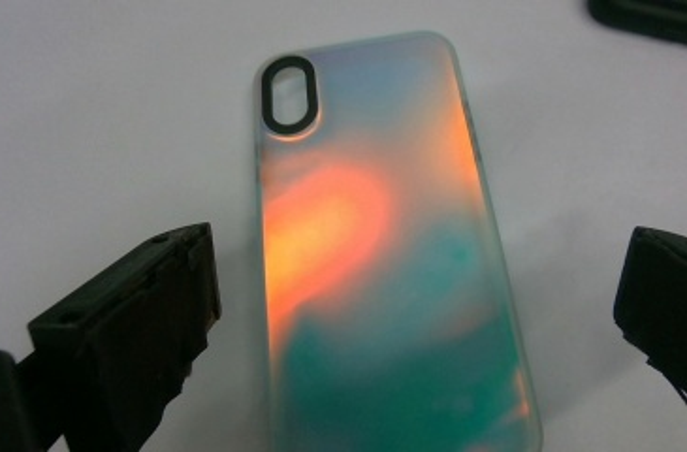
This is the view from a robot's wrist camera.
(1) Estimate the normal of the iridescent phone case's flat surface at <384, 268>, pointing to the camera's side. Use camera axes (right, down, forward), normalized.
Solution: (-0.12, -0.27, -0.96)
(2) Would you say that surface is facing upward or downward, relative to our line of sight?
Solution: Up
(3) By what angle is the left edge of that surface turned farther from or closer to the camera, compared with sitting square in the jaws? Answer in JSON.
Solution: {"direction": "farther", "degrees": 2}
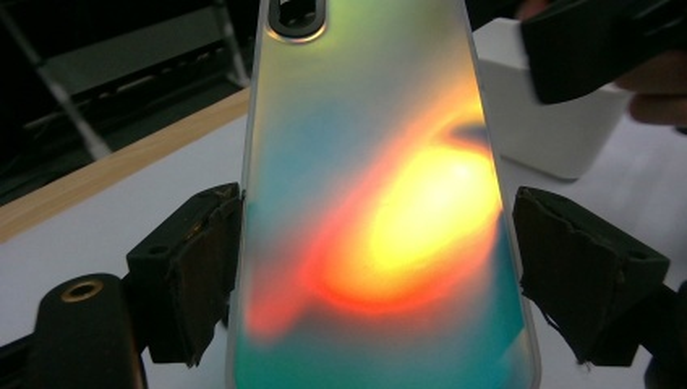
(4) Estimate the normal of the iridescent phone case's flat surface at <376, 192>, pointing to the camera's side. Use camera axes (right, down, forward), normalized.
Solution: (0.07, -0.34, -0.94)
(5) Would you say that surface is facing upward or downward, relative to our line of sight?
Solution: Up
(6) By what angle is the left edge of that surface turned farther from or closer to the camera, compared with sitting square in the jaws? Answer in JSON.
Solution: {"direction": "closer", "degrees": 4}
